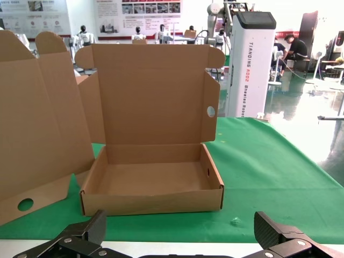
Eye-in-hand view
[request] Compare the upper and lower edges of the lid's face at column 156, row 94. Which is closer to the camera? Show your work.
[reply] Normal (right, down, forward): (0.07, 0.40, -0.91)
Result: upper
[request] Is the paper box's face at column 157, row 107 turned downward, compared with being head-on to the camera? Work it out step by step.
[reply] Normal (right, down, forward): (0.08, 0.39, -0.92)
Result: yes
